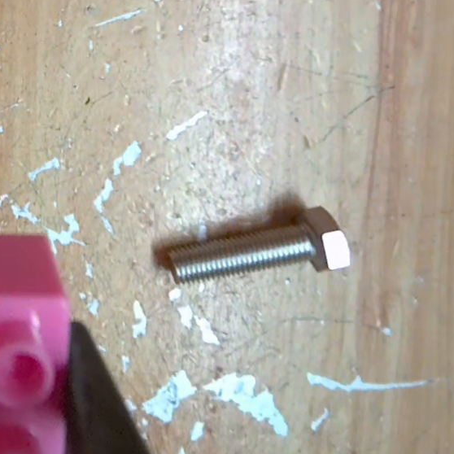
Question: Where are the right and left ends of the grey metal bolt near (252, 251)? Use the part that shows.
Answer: (345, 235) and (168, 266)

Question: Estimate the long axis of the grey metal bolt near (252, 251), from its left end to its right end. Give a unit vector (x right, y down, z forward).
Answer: [0.94, -0.23, 0.26]

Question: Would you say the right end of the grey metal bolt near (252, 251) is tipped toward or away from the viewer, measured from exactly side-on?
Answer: Away

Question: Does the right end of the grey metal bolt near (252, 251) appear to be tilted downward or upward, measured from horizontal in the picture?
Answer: Up

